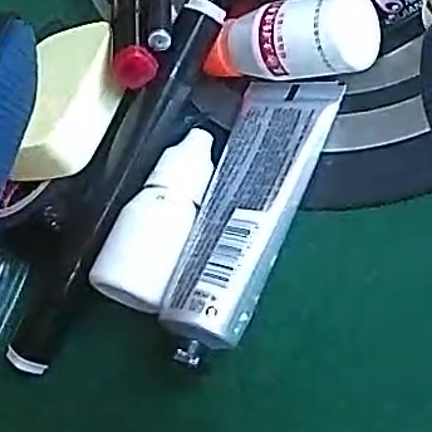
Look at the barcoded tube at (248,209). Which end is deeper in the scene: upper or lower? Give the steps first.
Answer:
Ends: upper (300,69); lower (193,347)
Axis, lower to upper (right, down, forward): x=0.33, y=-0.84, z=0.43
Result: Upper
